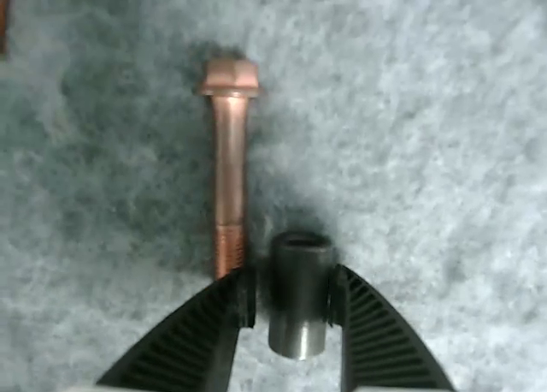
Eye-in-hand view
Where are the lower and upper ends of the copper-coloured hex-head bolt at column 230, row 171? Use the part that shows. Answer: column 230, row 278 and column 229, row 59
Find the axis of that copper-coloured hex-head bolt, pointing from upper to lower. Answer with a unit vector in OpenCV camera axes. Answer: [-0.02, 0.98, 0.22]
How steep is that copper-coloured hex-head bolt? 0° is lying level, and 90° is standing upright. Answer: 3°
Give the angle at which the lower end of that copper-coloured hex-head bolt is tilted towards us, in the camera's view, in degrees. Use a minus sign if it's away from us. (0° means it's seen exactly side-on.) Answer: -10
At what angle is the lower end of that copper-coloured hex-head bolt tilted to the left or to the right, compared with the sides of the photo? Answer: 0°
